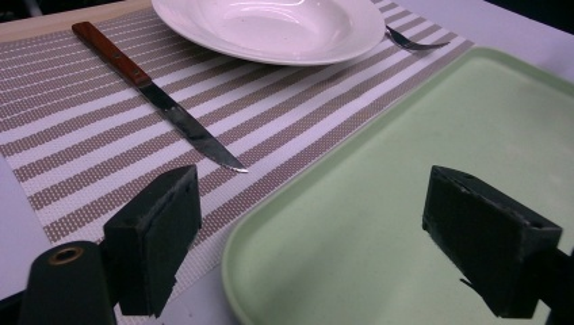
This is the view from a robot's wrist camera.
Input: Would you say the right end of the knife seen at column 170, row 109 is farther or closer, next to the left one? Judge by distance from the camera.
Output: closer
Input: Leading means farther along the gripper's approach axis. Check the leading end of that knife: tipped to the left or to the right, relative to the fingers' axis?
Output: to the left
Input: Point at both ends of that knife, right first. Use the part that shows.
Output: column 241, row 176 and column 77, row 21
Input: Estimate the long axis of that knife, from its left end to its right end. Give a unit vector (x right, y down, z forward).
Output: [0.72, 0.62, -0.30]
